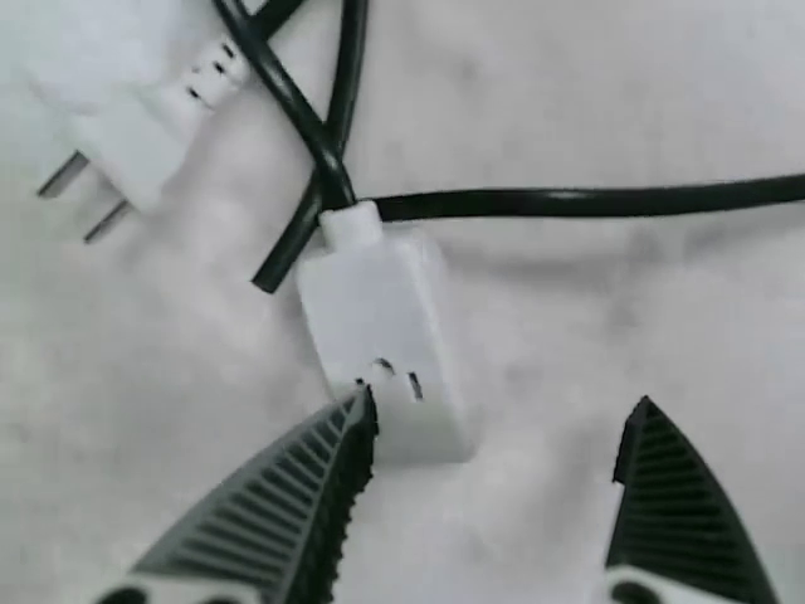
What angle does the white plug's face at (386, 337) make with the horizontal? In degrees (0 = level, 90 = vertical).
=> 11°
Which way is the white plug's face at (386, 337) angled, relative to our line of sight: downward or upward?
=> down
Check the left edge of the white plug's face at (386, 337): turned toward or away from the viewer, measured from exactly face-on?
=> away
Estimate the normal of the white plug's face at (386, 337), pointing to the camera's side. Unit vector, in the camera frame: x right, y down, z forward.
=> x=-0.22, y=0.36, z=-0.91
